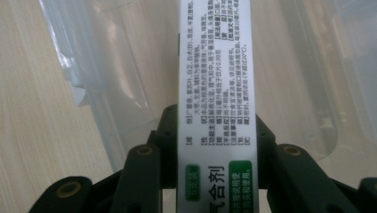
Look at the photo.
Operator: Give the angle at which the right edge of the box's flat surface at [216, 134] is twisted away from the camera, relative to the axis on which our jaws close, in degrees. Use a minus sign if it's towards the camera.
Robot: 0
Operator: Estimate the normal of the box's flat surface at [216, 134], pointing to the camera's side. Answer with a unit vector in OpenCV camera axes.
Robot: (0.01, -0.16, -0.99)
